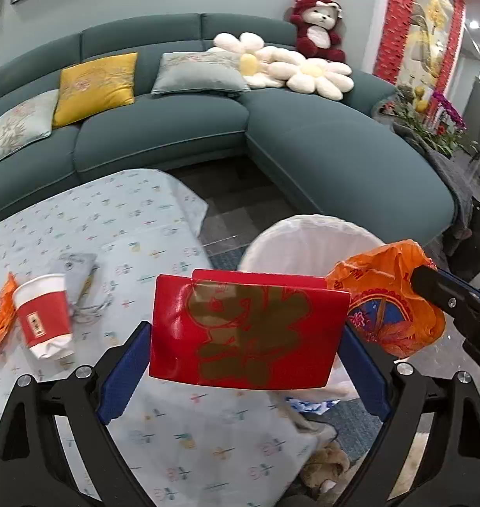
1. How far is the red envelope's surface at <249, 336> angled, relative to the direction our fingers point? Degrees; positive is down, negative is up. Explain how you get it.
Normal (right, down, forward): (-0.03, 0.05, -1.00)
Fingers: (0.00, -0.26, 0.96)
Result: -12
